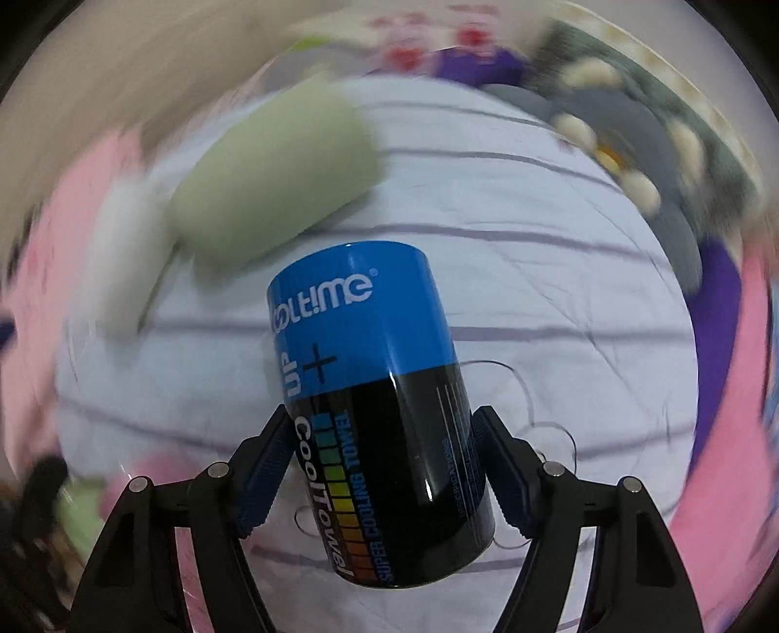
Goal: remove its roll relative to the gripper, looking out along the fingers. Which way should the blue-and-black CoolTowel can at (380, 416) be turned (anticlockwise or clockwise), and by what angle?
turn it clockwise by 11 degrees
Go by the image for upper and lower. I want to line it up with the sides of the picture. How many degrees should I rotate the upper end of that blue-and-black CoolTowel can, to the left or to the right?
turn it to the right by 10 degrees
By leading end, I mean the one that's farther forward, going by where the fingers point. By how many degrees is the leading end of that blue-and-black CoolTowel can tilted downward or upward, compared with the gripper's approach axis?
upward by 64 degrees
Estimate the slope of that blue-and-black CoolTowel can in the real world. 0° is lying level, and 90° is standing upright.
3 degrees
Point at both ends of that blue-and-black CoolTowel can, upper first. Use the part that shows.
(350, 243) and (413, 585)
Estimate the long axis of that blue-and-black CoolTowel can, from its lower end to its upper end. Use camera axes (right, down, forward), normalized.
(-0.18, -0.95, 0.24)
